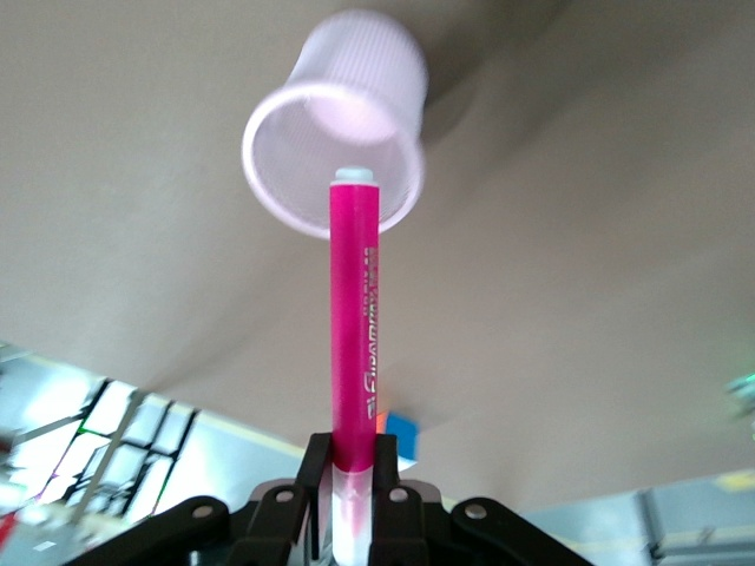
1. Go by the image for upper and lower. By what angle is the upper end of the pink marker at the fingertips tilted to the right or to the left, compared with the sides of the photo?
0 degrees
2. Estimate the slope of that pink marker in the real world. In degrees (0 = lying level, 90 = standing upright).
40 degrees
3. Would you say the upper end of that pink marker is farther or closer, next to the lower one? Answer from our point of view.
closer
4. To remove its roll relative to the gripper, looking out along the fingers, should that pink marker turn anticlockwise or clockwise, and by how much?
turn it anticlockwise by 2 degrees
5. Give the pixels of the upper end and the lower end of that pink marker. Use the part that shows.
(354, 167) and (353, 565)
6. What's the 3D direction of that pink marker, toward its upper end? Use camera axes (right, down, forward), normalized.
x=0.01, y=-0.99, z=-0.17
